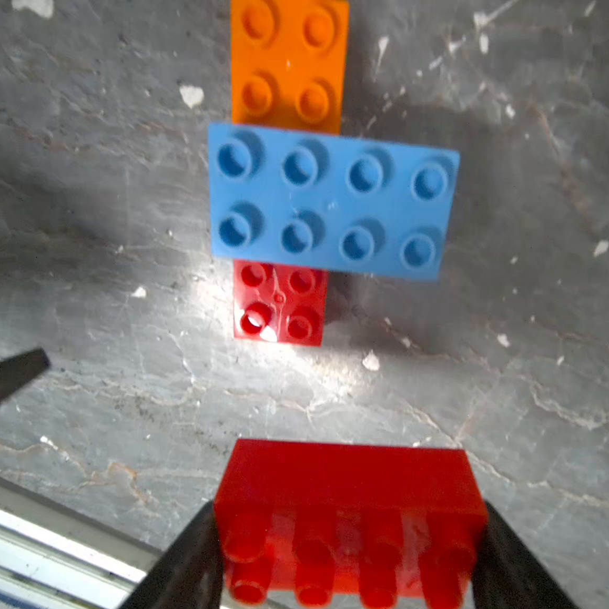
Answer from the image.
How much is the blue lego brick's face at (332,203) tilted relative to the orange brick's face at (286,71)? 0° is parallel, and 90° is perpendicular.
4°
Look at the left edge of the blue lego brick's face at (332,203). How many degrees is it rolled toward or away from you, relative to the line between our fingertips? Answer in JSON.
{"direction": "away", "degrees": 1}
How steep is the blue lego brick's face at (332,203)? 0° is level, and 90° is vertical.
1°
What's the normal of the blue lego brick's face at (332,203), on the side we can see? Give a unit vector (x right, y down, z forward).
x=-0.15, y=0.32, z=-0.94
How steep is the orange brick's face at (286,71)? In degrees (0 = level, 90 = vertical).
4°
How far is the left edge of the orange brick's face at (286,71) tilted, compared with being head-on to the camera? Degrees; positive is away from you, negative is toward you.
9
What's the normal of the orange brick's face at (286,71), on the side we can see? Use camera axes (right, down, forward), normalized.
x=-0.13, y=0.25, z=-0.96
